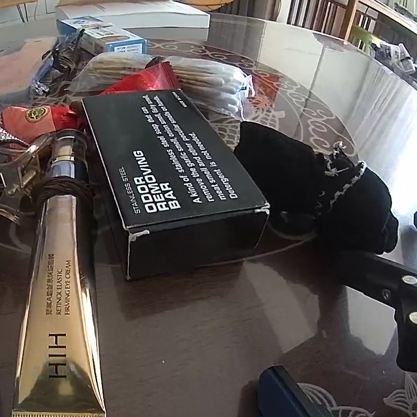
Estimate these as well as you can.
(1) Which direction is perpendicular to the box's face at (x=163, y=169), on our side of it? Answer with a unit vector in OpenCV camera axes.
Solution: (0.19, -0.68, -0.71)
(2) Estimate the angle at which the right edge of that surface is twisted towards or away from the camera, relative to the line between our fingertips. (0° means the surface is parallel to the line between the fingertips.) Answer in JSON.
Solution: {"direction": "towards", "degrees": 2}
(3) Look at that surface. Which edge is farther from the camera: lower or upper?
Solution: Upper
